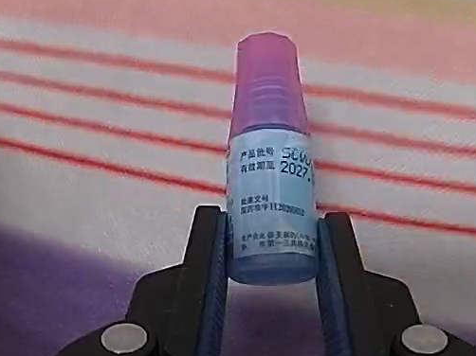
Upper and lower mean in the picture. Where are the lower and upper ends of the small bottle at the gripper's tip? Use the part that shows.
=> <273, 283> and <266, 33>
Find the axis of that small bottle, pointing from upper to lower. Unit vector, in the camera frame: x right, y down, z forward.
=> x=-0.01, y=0.87, z=-0.50
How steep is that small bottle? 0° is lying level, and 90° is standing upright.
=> 13 deg
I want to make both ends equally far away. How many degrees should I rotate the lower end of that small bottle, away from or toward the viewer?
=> turn it 33 deg away from the viewer
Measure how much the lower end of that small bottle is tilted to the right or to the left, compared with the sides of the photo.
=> 2 deg to the right
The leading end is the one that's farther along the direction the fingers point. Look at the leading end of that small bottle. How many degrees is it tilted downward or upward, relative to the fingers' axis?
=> 35 deg upward
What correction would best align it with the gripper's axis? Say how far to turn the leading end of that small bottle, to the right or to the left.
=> turn it 1 deg to the right
